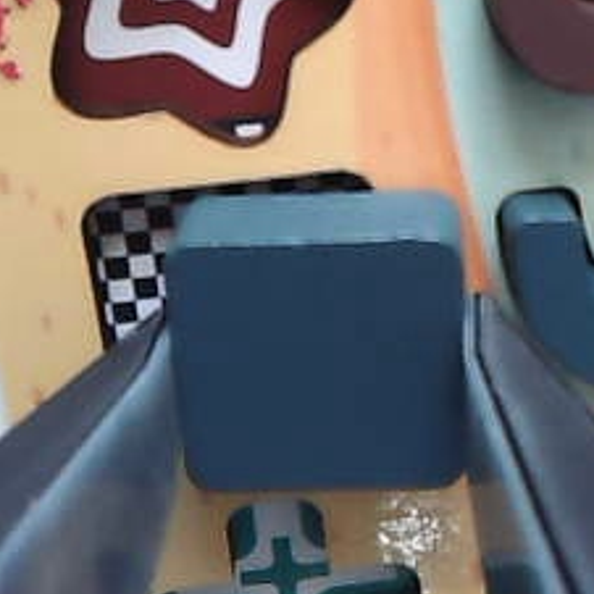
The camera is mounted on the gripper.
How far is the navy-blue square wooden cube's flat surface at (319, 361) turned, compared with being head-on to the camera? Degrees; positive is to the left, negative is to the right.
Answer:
4
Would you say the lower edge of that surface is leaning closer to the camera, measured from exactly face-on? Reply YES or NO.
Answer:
NO
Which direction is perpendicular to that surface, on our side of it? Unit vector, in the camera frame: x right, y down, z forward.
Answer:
[-0.08, 0.44, -0.89]
